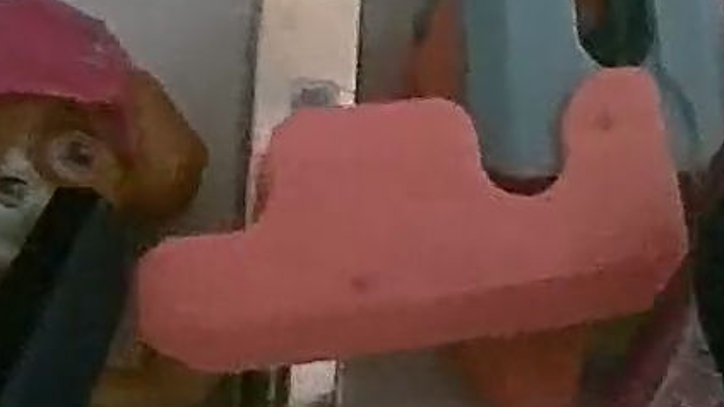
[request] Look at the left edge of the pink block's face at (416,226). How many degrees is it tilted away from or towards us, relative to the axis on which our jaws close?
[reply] Towards by 9 deg
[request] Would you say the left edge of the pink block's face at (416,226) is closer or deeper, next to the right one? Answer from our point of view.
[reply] Closer
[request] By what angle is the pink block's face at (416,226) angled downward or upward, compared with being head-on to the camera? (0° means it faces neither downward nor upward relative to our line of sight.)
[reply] Up by 8 deg
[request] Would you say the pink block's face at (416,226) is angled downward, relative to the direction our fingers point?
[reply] Nope
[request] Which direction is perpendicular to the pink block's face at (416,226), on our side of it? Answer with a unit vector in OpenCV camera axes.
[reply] x=0.14, y=-0.15, z=-0.98
